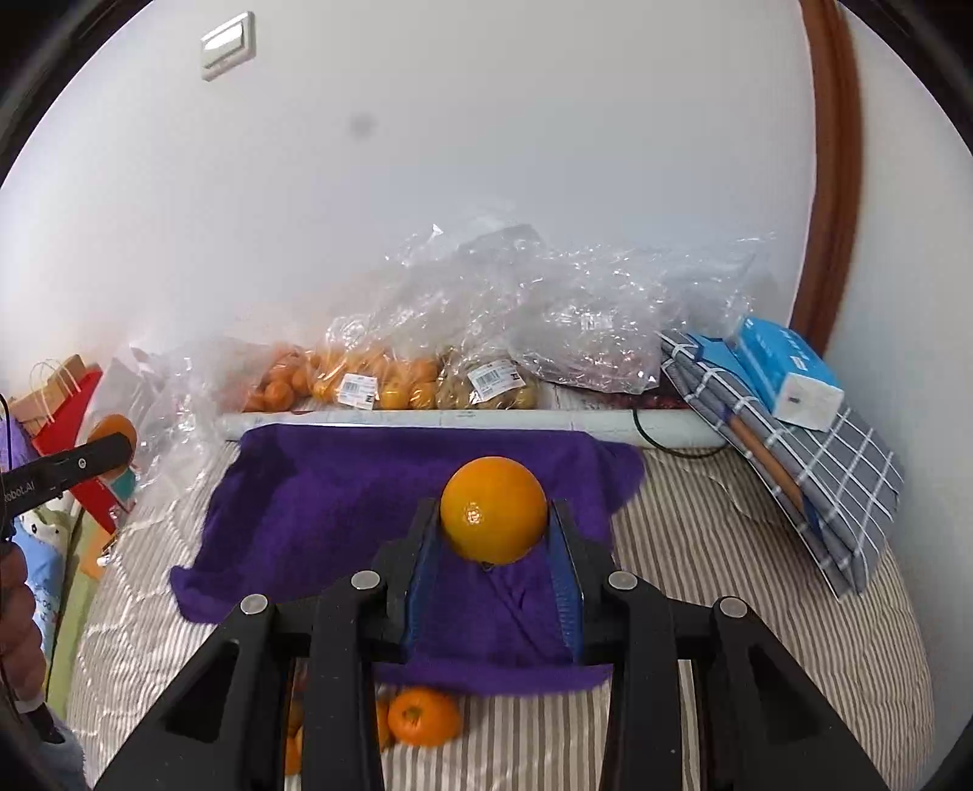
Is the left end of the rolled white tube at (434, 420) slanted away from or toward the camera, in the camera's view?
Away.
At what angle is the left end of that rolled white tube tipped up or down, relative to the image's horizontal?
0°.
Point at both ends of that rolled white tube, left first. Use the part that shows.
(218, 418) and (653, 420)
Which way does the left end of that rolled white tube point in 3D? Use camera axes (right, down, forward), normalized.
(-0.99, 0.00, 0.10)
